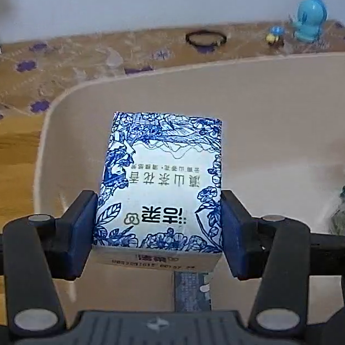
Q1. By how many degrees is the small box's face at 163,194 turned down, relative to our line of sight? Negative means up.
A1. -26

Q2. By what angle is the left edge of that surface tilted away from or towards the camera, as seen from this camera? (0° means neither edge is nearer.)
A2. towards the camera by 2 degrees

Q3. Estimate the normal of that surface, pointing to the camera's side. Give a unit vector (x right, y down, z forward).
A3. (0.05, -0.49, -0.87)

